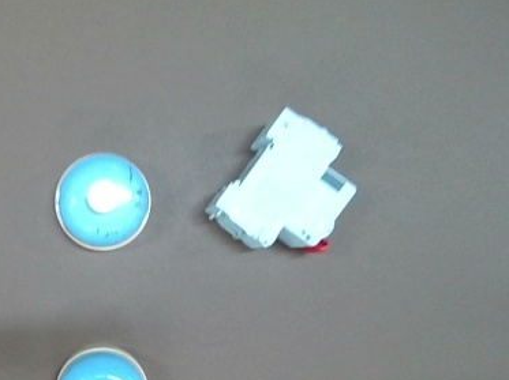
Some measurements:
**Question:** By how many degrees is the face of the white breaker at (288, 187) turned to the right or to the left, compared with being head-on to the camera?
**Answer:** To the right by 19°

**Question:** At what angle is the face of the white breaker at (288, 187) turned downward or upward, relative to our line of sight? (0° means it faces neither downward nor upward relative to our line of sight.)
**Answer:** Upward by 8°

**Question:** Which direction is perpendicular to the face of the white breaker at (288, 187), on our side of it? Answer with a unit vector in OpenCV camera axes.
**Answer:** (0.27, -0.13, -0.95)

